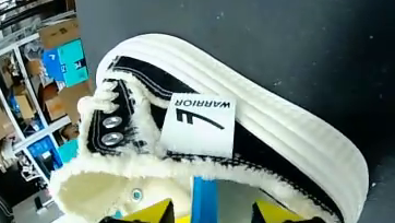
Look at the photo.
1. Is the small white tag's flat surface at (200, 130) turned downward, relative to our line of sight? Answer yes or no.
no
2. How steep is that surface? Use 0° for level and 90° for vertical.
70°
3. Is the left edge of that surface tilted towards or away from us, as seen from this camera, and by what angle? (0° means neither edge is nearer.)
away from us by 7°
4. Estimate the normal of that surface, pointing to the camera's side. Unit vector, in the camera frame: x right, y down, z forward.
x=-0.12, y=-0.50, z=-0.86
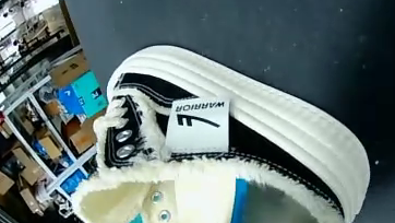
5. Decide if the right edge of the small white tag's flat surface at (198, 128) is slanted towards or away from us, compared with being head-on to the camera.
towards us
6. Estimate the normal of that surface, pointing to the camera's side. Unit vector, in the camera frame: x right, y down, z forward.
x=-0.30, y=-0.50, z=-0.81
